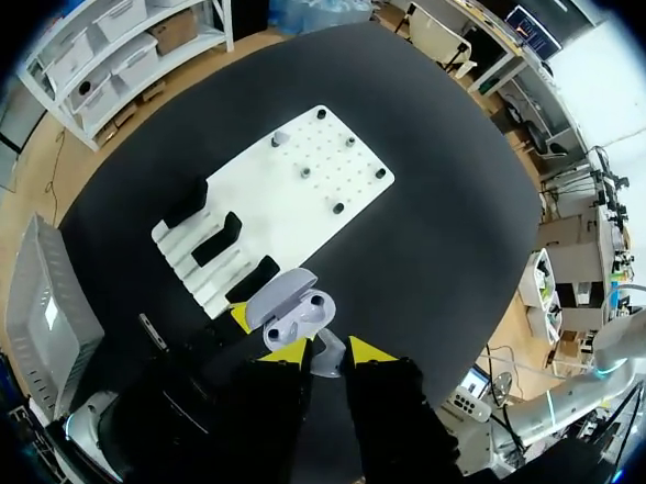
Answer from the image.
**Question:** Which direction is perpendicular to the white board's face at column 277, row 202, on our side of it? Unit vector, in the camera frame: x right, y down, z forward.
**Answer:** (0.19, -0.15, -0.97)

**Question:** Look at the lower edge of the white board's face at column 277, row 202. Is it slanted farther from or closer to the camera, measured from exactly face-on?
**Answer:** Closer

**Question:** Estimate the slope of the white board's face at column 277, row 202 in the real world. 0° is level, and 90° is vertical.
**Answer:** 1°

